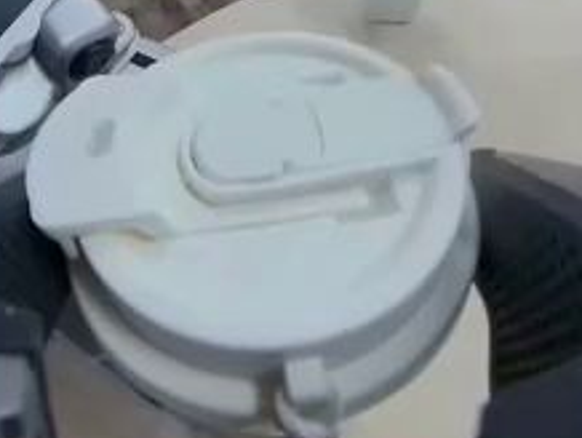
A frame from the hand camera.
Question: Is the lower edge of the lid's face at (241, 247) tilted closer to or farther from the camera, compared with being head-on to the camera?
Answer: Closer.

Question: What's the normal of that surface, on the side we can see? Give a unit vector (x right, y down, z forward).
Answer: (0.03, -0.25, -0.97)

